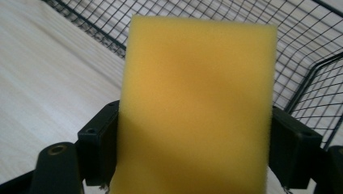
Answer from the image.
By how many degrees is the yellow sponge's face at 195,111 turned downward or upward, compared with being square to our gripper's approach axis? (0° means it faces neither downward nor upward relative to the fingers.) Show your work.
Normal (right, down, forward): (-0.06, -0.01, -1.00)
Fingers: (-0.01, -0.31, 0.95)
Result: 18 deg up.
